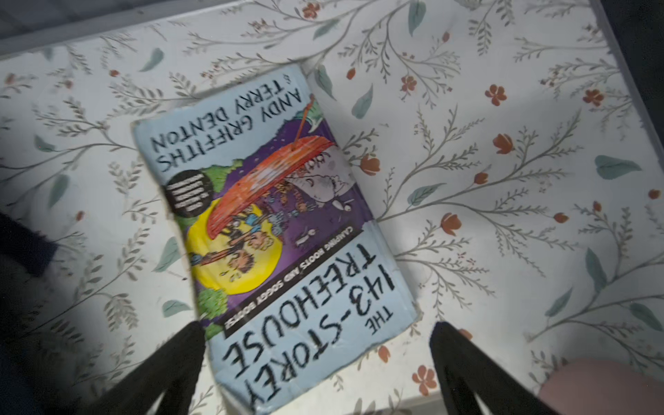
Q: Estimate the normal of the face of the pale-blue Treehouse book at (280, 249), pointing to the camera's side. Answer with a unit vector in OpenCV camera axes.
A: x=0.11, y=-0.20, z=-0.97
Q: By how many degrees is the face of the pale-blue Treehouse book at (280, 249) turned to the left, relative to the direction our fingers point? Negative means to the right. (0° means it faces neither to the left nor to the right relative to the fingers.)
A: -4
